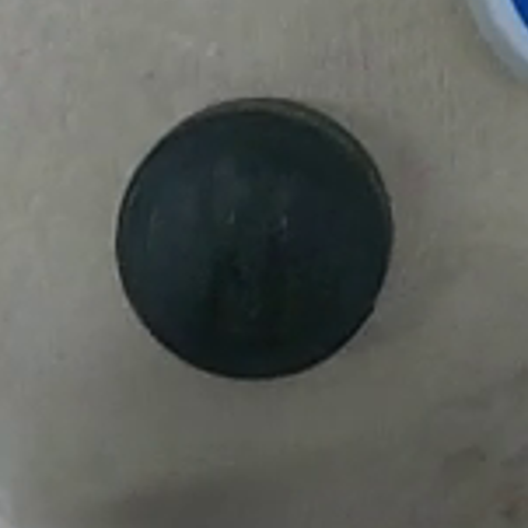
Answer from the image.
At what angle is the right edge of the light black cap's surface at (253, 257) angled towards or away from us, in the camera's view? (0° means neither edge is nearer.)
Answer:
7 deg towards
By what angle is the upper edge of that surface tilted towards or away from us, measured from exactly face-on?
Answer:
4 deg towards
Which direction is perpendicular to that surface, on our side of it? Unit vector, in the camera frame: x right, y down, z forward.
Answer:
x=-0.11, y=0.08, z=-0.99
